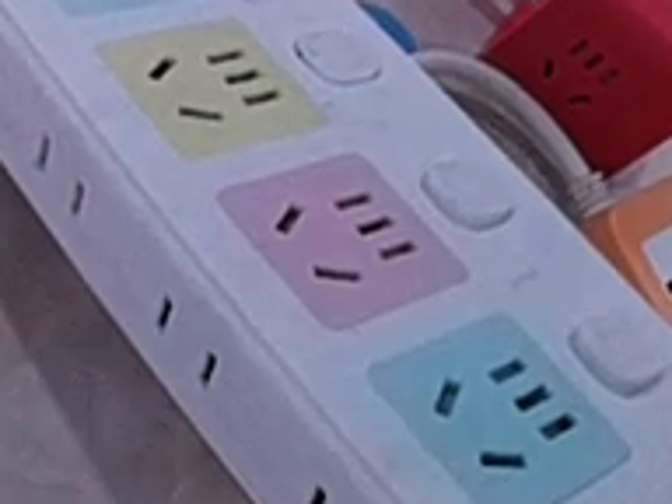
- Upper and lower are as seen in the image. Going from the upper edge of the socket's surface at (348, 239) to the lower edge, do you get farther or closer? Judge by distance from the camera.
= Closer.
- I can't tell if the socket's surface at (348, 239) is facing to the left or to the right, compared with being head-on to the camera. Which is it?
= Right.
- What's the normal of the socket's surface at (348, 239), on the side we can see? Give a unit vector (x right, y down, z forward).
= x=0.21, y=-0.69, z=-0.69
